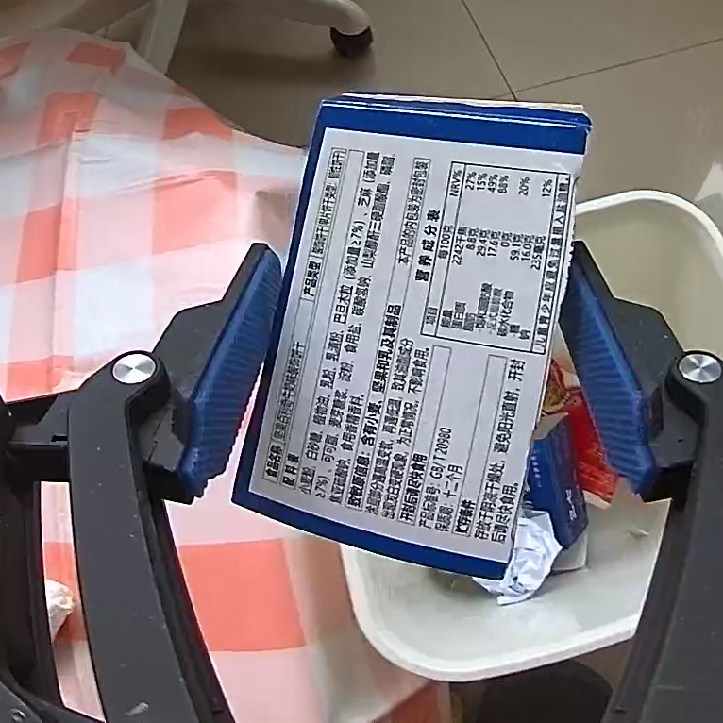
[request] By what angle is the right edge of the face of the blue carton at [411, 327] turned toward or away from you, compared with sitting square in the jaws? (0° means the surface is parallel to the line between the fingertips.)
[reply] toward me by 14°
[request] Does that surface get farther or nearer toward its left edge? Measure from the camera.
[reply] farther
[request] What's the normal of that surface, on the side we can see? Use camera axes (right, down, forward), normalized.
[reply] x=-0.34, y=0.02, z=-0.94
